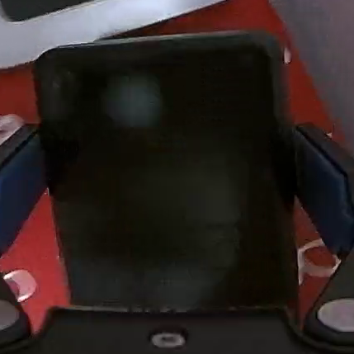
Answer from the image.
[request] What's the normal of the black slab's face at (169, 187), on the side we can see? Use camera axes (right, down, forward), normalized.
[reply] [-0.04, 0.19, -0.98]
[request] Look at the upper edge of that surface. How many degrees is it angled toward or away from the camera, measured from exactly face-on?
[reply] Toward the camera by 12 degrees
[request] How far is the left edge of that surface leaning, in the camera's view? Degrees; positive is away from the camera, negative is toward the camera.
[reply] 3
